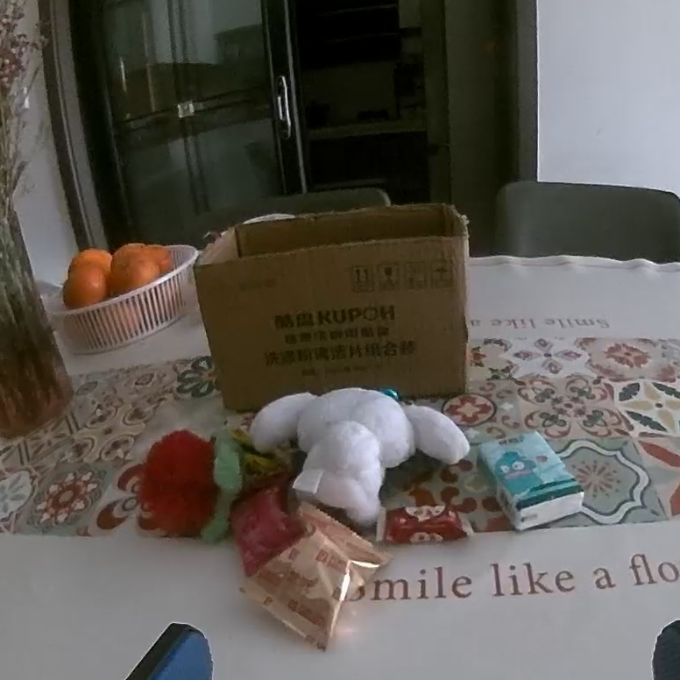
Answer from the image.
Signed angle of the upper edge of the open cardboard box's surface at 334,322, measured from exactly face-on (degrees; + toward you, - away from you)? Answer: 25
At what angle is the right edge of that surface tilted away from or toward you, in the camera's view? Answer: Toward by 6°.
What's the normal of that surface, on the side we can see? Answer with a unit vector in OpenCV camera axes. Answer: [-0.09, 0.45, -0.89]
